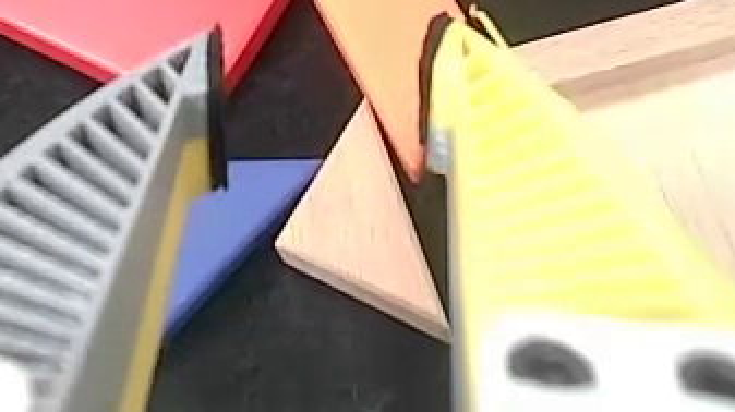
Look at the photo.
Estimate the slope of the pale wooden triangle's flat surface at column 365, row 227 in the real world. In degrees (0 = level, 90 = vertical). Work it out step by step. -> Normal (right, down, forward): x=-0.04, y=-0.29, z=-0.95
Up: x=-0.05, y=-0.36, z=-0.93
Result: 4°
